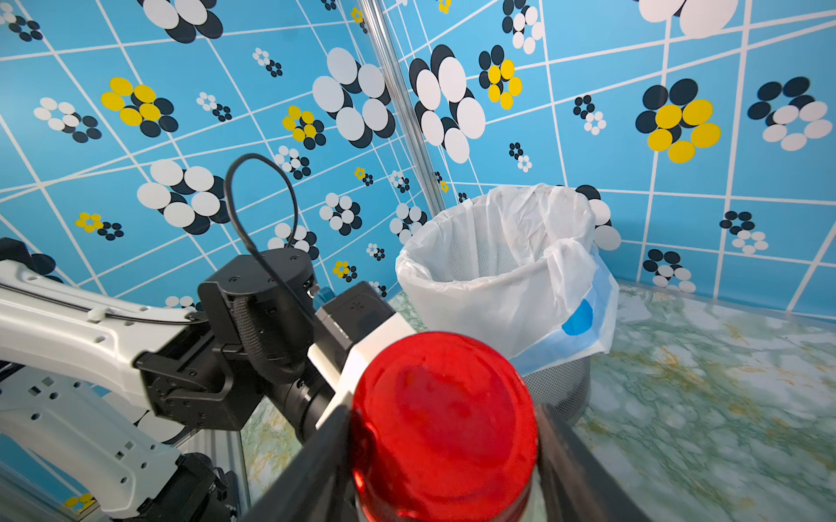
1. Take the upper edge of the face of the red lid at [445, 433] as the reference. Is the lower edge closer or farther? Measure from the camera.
closer
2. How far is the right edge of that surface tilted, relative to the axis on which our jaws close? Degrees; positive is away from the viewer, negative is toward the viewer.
0
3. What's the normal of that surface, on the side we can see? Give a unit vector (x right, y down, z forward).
(-0.05, -0.62, -0.78)
